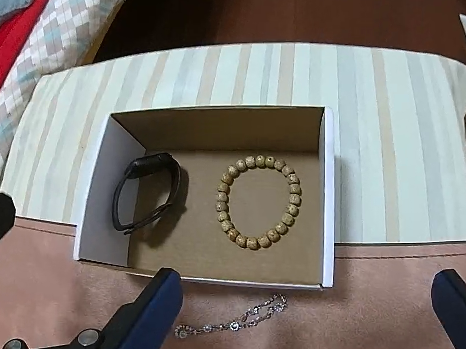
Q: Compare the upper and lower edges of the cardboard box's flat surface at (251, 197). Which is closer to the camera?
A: the lower edge
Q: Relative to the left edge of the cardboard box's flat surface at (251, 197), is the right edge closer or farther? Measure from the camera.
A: closer
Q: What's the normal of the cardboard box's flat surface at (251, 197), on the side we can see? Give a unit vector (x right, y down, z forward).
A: [-0.22, -0.34, -0.91]
